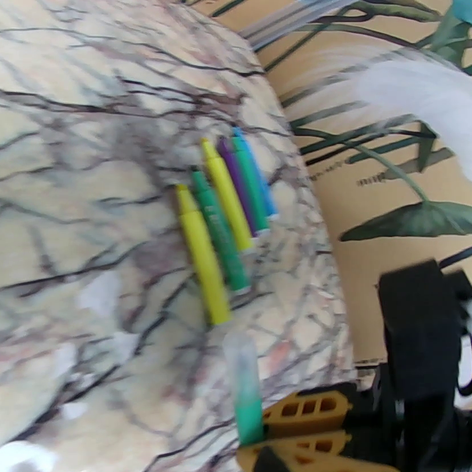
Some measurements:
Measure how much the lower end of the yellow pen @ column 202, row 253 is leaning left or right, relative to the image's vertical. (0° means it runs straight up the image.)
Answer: Right by 17°
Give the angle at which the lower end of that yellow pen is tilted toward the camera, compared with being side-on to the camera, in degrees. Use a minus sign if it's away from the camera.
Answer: 1
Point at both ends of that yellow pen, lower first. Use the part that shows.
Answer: column 222, row 322 and column 179, row 184
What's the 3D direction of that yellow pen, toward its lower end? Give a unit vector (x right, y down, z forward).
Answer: x=0.30, y=0.95, z=-0.03
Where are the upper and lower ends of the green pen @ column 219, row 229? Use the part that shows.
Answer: column 193, row 166 and column 242, row 293
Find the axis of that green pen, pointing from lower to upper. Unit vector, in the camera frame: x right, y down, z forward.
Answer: x=-0.35, y=-0.93, z=-0.06
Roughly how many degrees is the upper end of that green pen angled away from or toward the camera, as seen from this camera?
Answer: Toward by 2°
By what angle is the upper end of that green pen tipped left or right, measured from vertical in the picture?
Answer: Left by 21°
